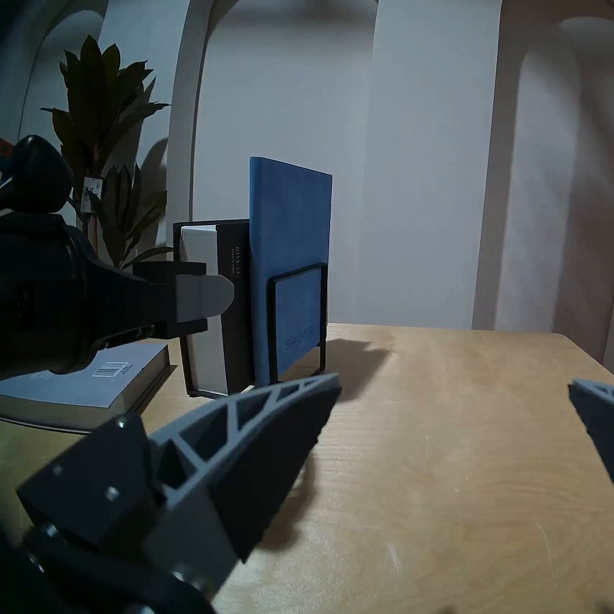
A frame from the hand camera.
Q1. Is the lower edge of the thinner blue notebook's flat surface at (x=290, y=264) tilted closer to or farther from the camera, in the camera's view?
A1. Farther

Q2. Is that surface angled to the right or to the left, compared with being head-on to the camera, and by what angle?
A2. Right by 62 deg

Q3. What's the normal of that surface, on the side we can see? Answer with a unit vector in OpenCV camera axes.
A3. (0.90, 0.11, -0.43)

